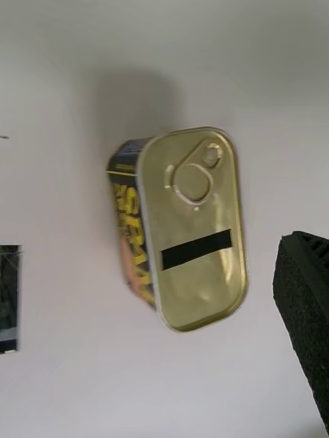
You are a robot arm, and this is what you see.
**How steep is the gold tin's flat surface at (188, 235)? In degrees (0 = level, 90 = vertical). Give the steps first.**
Normal (right, down, forward): x=0.44, y=0.20, z=-0.87
Up: x=0.42, y=0.18, z=-0.89
Result: 2 degrees

